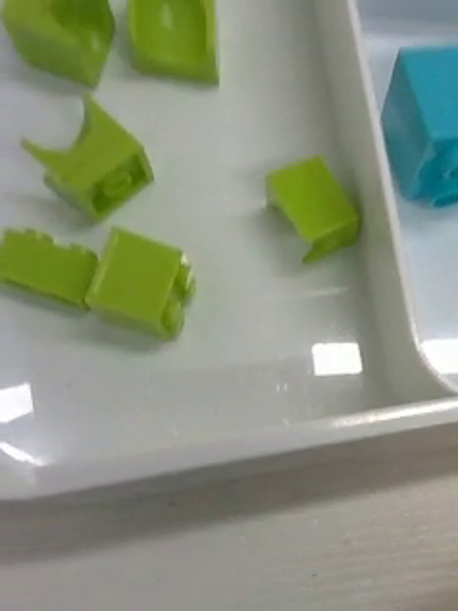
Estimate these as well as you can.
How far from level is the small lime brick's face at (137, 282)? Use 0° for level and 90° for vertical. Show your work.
Normal (right, down, forward): (-0.05, -0.22, -0.98)
Up: (-0.05, -0.24, -0.97)
Result: 2°.
